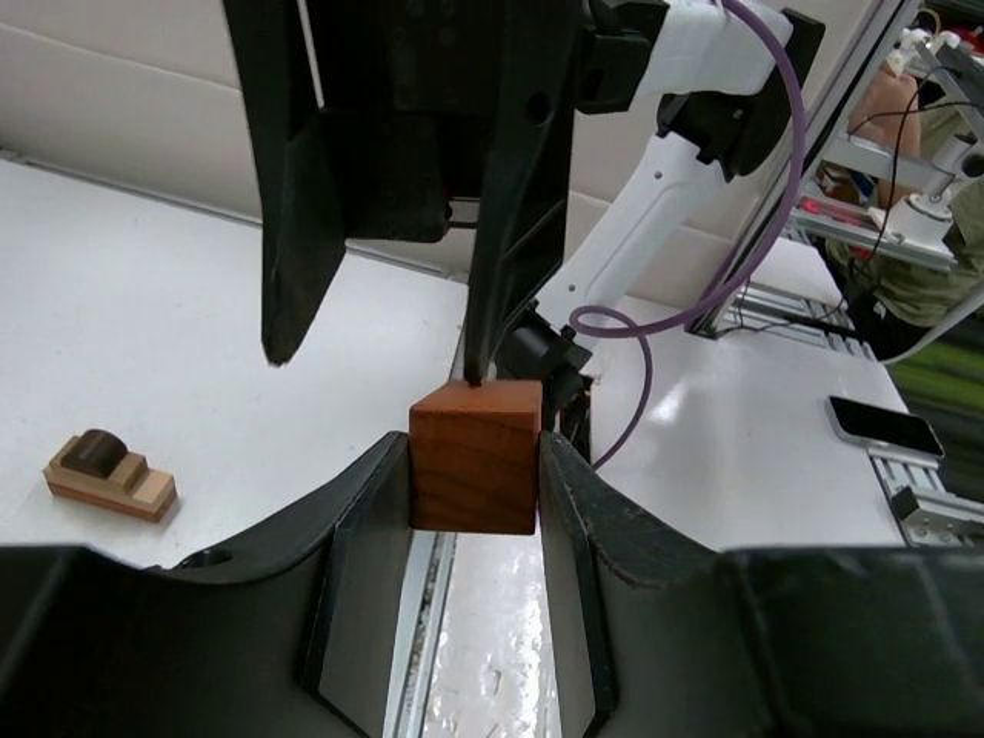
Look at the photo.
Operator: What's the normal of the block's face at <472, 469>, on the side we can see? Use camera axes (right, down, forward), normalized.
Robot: [-0.09, 0.14, -0.99]
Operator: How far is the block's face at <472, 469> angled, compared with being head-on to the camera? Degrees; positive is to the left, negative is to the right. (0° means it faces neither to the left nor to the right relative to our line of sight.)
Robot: 7
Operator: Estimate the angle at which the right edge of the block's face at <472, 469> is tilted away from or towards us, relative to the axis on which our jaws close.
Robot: Towards by 5 deg
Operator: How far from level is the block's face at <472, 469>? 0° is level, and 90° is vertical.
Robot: 58 deg
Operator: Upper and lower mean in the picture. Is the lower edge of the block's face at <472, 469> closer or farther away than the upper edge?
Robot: Farther away
